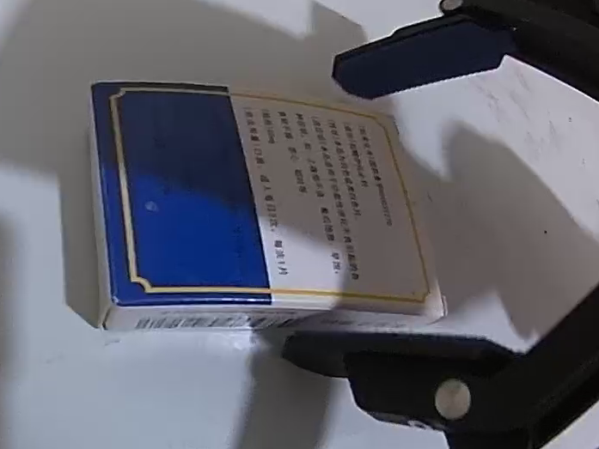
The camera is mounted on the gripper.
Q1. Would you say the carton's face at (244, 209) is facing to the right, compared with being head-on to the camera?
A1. yep

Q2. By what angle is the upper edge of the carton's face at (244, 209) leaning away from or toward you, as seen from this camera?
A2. 29° away

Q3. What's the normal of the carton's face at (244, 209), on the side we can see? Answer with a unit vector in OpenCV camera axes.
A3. [0.40, -0.43, -0.81]

